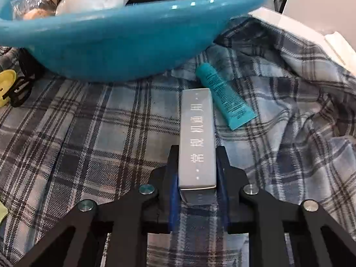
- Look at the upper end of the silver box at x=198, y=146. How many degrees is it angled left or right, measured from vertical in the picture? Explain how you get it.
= Ends: upper x=197, y=88; lower x=198, y=204
Result: 0°
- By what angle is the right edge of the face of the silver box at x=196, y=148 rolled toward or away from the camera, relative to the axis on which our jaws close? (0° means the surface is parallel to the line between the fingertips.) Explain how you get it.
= Normal (right, down, forward): x=-0.12, y=-0.47, z=-0.88
Line between the fingertips: x=1.00, y=0.01, z=-0.08
Result: 3° toward the camera
